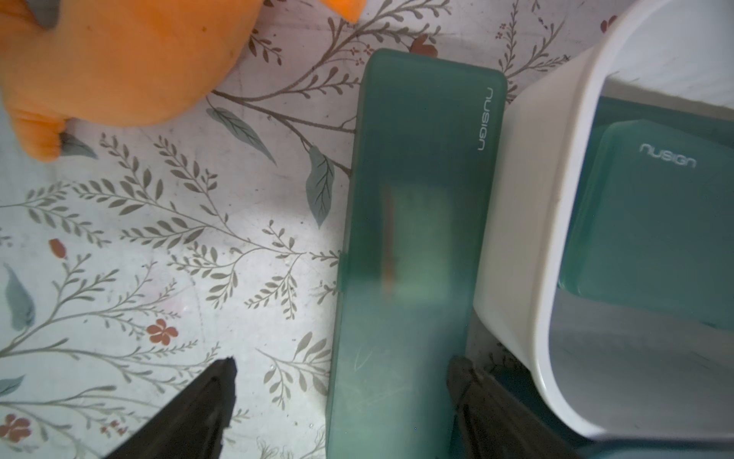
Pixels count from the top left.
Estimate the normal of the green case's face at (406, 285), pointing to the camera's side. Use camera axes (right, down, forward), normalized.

x=0.17, y=0.13, z=-0.98

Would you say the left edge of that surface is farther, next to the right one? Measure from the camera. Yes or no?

no

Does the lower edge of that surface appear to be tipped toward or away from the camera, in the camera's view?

away

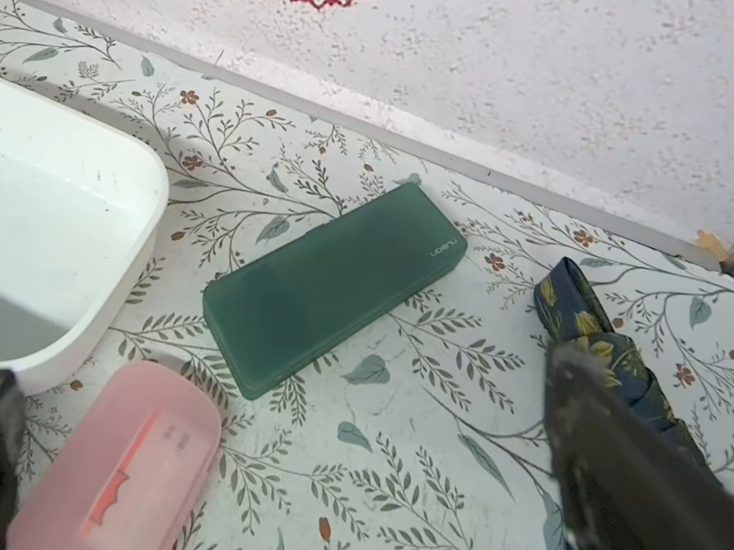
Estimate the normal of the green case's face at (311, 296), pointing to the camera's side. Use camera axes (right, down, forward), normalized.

x=0.26, y=-0.44, z=-0.86

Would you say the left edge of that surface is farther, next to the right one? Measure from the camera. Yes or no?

no

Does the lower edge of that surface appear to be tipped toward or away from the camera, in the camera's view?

toward

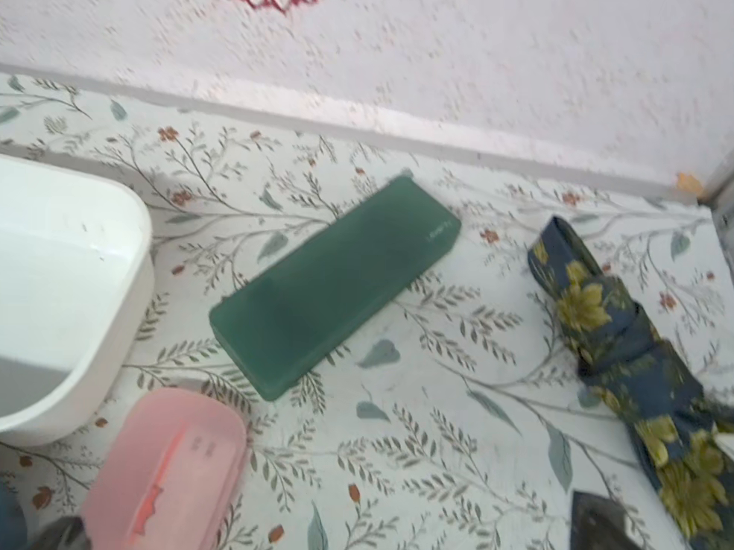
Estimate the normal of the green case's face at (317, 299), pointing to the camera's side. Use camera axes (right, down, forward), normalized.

x=0.14, y=-0.51, z=-0.85

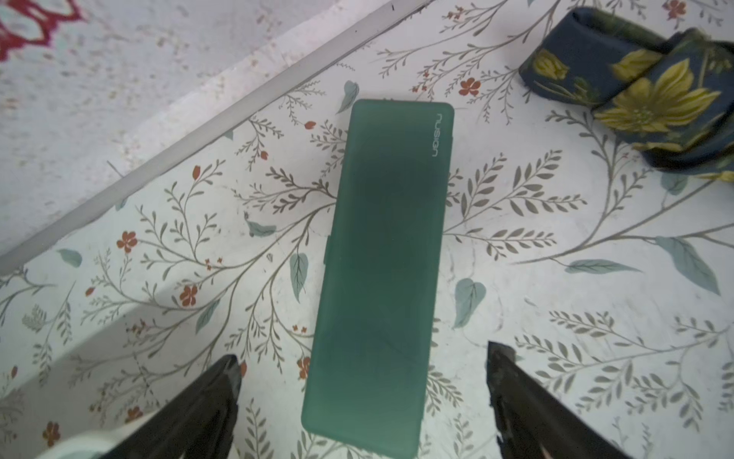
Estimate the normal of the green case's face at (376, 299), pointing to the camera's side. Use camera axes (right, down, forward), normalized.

x=-0.09, y=-0.11, z=-0.99

